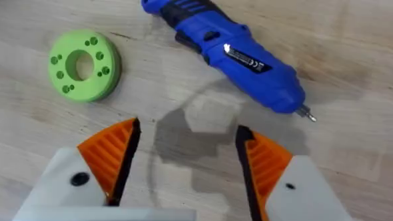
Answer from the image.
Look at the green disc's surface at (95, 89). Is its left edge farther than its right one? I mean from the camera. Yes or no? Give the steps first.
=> Normal (right, down, forward): [-0.10, 0.04, -0.99]
Result: yes
